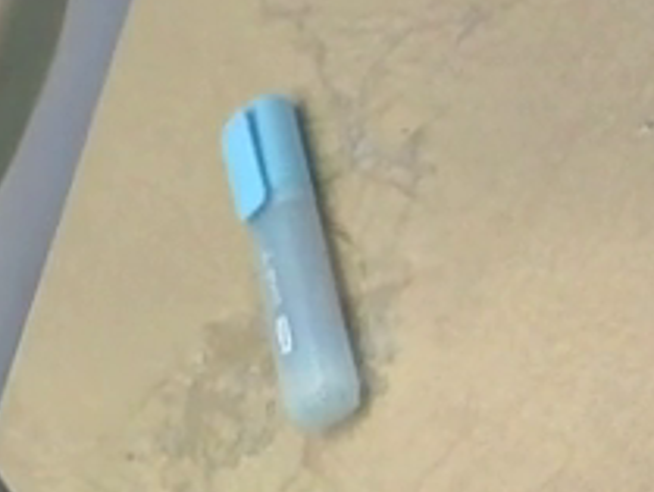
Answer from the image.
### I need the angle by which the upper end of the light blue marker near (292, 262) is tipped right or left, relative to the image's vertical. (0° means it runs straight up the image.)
left by 14°

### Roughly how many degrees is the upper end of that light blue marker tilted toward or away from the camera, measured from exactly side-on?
away by 32°

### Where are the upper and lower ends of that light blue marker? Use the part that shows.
(252, 99) and (333, 426)

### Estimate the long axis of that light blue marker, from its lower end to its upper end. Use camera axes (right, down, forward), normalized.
x=-0.20, y=-0.83, z=0.52

